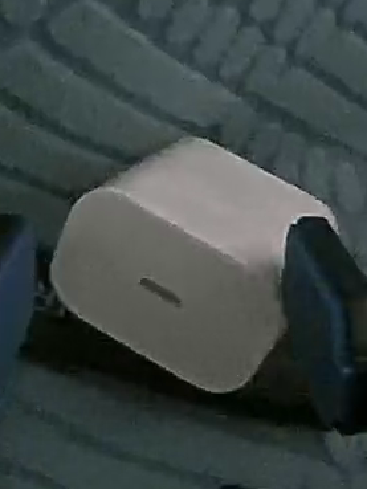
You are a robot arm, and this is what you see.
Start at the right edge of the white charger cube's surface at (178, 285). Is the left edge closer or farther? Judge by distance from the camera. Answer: farther
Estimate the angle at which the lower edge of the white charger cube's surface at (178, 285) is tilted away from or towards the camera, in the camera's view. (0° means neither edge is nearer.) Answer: away by 25°
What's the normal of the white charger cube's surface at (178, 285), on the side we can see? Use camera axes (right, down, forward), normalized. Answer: (-0.36, 0.35, -0.86)
